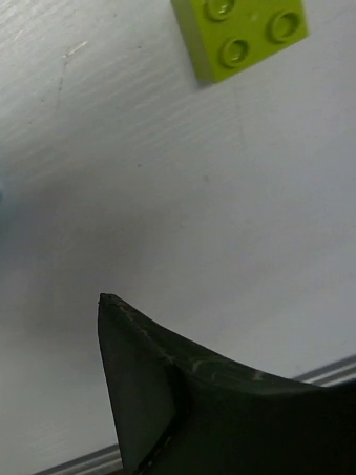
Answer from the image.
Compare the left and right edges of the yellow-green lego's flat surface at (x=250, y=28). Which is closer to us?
left
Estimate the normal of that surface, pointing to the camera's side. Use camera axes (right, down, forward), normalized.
(0.24, 0.47, -0.85)
